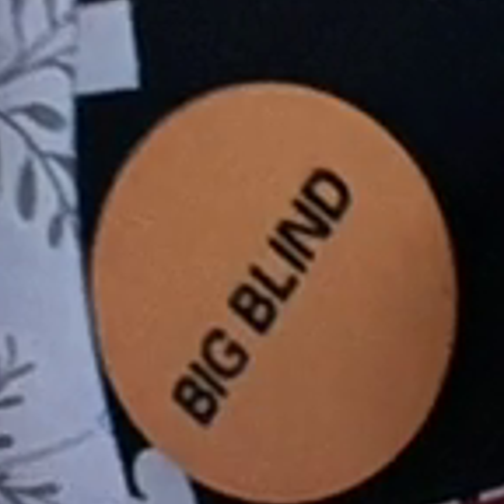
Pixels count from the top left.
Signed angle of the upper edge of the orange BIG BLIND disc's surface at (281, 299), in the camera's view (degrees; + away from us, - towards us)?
-5
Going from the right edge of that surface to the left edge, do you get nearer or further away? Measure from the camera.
Further away
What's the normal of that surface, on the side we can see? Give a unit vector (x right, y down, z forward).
[-0.46, 0.04, -0.89]
